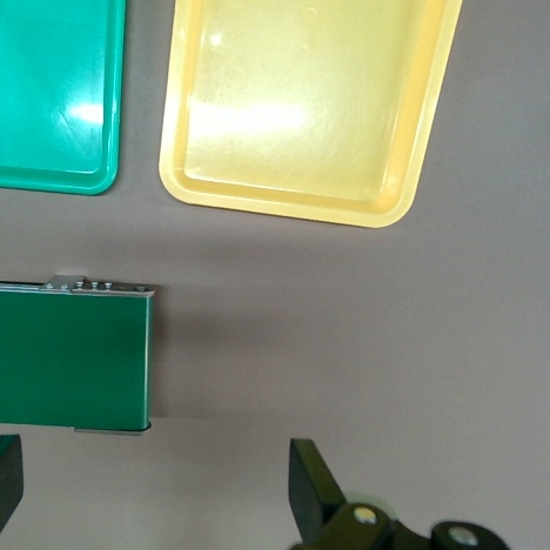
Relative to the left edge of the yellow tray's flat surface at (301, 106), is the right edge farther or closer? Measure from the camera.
farther
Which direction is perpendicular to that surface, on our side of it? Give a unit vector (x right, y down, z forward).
[0.16, 0.24, -0.96]
